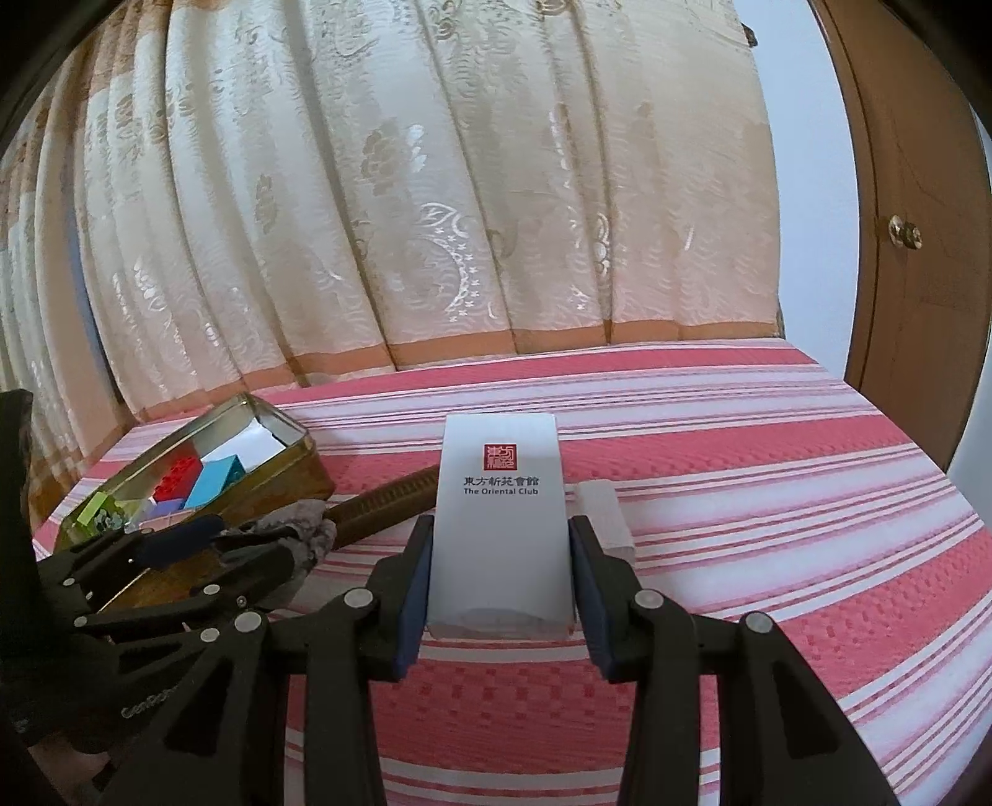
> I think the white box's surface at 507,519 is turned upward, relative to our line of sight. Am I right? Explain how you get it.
Normal (right, down, forward): (-0.02, -0.69, -0.73)
Result: yes
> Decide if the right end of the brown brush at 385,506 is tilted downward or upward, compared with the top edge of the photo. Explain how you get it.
Ends: right 445,478; left 326,534
Result: upward
